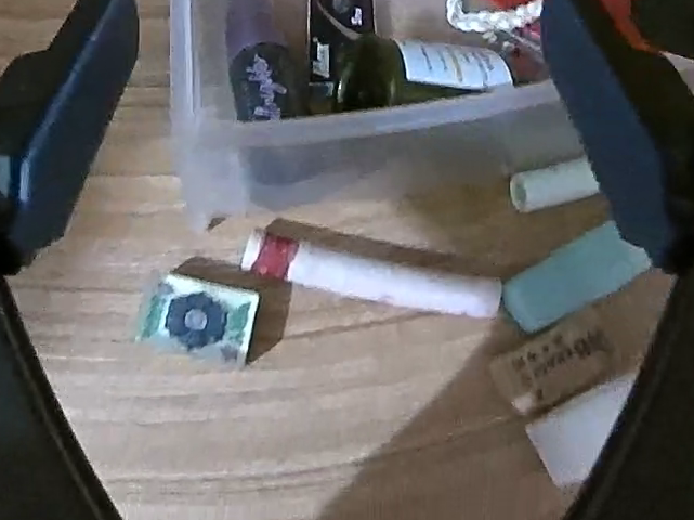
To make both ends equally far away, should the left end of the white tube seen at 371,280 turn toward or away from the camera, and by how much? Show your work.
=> Ends: left 244,247; right 500,302
Axis, right to left (right, down, forward): [-0.97, -0.25, -0.07]
Result: turn it away from the camera by 7°
